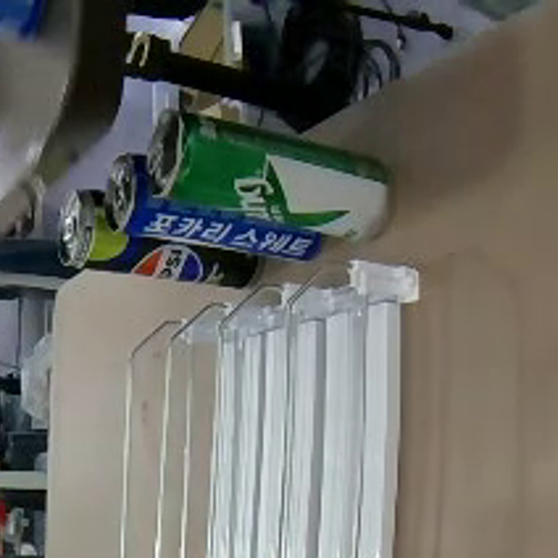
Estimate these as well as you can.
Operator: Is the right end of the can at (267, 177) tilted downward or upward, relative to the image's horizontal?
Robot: down
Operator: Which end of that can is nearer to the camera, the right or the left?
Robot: left
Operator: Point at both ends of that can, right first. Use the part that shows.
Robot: (387, 208) and (147, 151)
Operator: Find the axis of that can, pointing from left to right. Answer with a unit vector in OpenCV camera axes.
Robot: (0.89, 0.17, 0.42)
